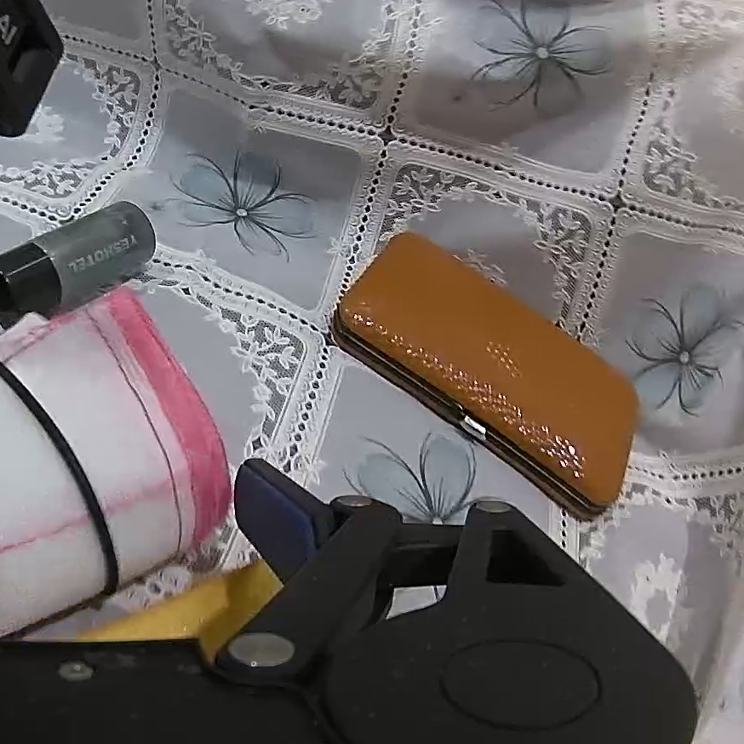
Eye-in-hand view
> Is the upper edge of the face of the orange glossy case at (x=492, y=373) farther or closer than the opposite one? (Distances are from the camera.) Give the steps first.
Normal (right, down, forward): (0.30, -0.56, -0.77)
Result: Farther
